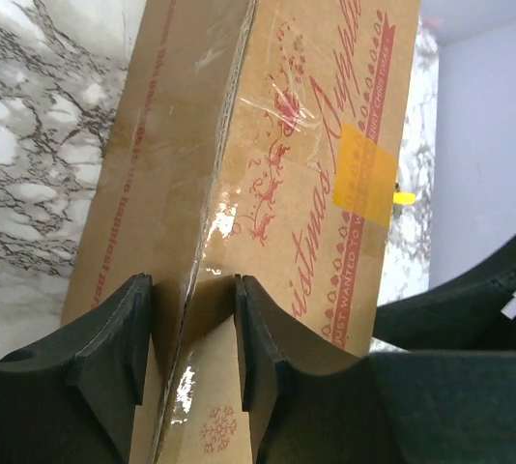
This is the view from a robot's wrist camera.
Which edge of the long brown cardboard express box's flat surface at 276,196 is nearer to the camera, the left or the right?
The left edge
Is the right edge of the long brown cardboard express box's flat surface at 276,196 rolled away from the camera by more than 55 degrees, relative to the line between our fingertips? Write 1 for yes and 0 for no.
0
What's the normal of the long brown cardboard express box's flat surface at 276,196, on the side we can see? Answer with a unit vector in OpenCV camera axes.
(0.71, 0.02, -0.71)
